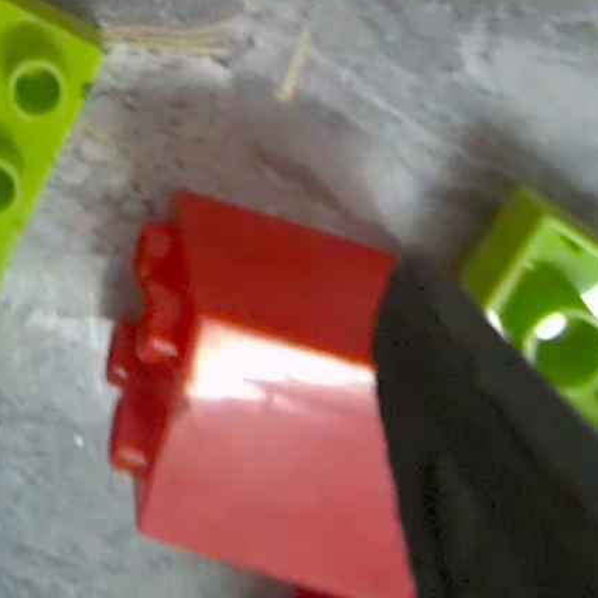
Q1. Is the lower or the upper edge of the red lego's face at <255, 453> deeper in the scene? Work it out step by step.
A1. Normal (right, down, forward): [0.15, 0.54, -0.83]
Result: lower

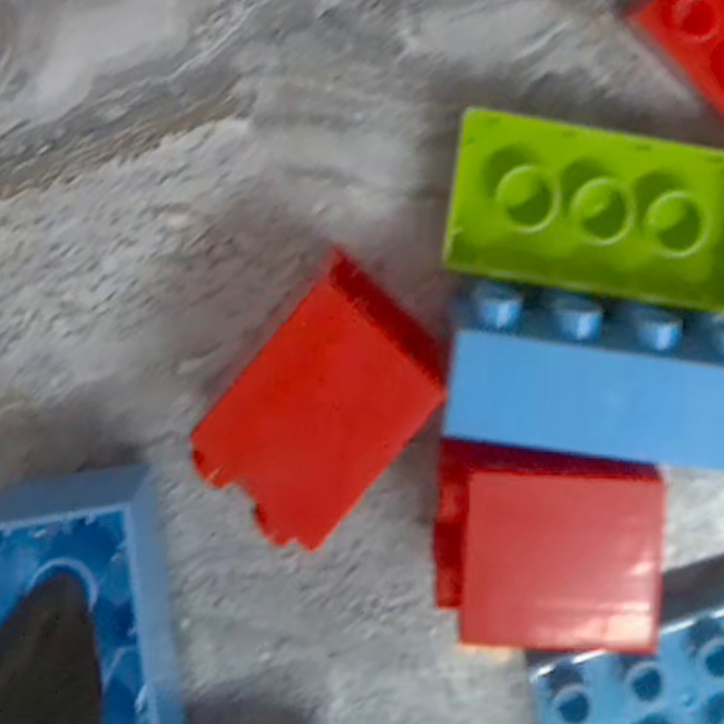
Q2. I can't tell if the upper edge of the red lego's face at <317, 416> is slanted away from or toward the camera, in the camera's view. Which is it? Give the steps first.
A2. Normal (right, down, forward): [-0.02, 0.31, -0.95]
Result: toward

